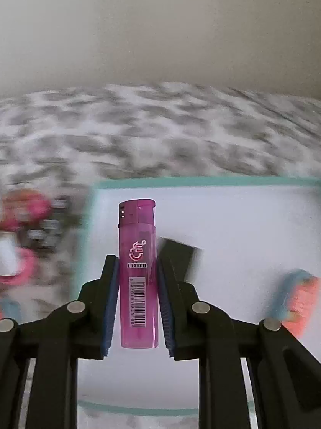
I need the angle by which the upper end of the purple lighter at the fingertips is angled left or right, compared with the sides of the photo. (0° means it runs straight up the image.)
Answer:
1° right
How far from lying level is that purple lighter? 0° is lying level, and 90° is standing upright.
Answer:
17°
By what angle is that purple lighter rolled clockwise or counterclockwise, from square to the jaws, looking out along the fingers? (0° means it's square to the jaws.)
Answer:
1° clockwise
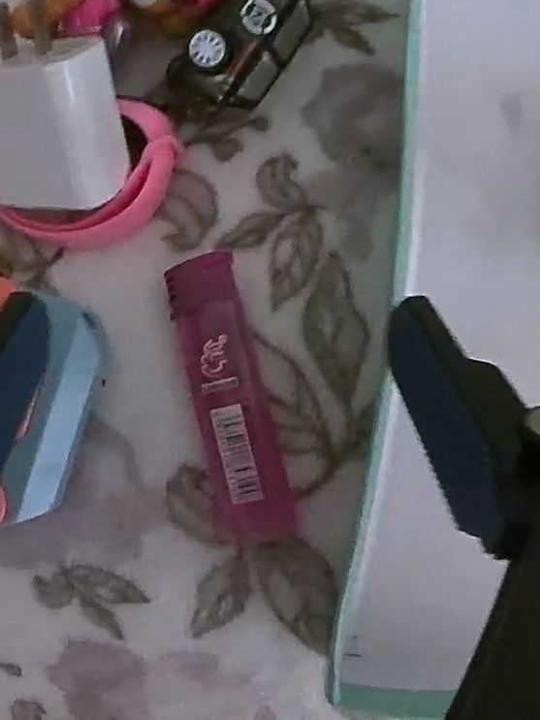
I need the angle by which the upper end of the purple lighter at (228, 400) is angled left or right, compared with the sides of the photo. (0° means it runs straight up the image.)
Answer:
14° left
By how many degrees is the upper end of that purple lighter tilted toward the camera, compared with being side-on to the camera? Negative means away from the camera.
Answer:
-3
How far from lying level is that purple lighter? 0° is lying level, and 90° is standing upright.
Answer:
0°
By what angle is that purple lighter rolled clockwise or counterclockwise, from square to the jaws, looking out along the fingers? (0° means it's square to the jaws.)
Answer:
18° counterclockwise
